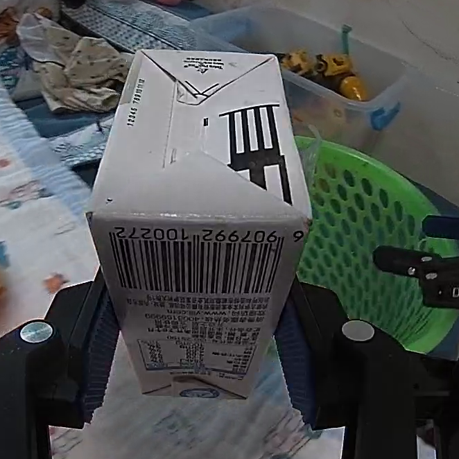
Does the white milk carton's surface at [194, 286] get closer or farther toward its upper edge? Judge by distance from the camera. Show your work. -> Normal (right, down, forward): x=0.01, y=0.74, z=-0.67
Result: closer
